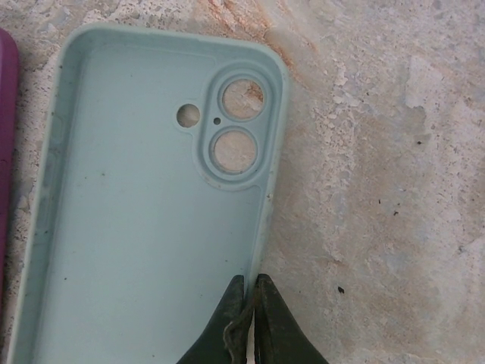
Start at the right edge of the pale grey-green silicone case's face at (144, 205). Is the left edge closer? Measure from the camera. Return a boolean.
false
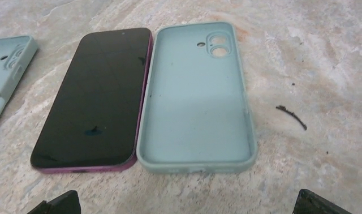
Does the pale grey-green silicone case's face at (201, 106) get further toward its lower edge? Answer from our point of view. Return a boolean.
false
